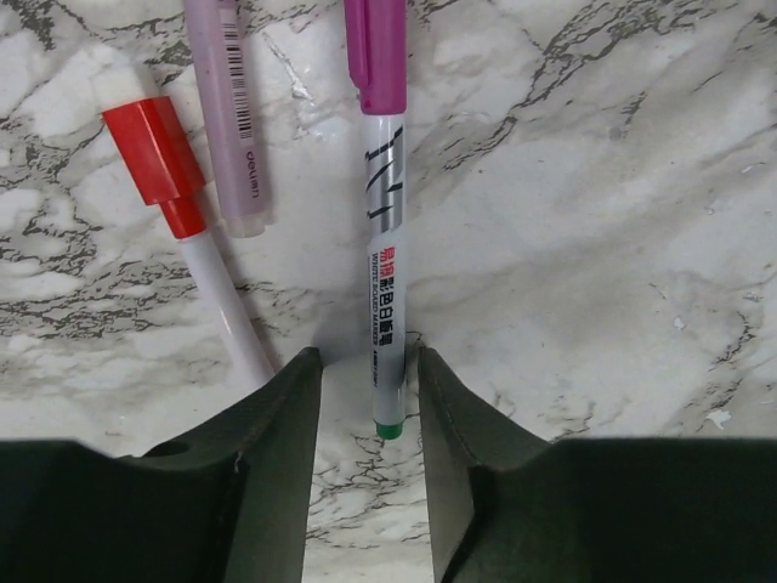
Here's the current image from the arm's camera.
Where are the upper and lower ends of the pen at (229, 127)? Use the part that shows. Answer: (208, 0) and (248, 236)
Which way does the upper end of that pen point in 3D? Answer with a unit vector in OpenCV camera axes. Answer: (-0.04, -0.91, -0.41)
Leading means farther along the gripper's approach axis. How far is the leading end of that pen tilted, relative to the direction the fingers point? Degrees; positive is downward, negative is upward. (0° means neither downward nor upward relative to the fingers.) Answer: -65
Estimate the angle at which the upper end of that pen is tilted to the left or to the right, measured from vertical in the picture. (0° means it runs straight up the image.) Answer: to the left by 10 degrees
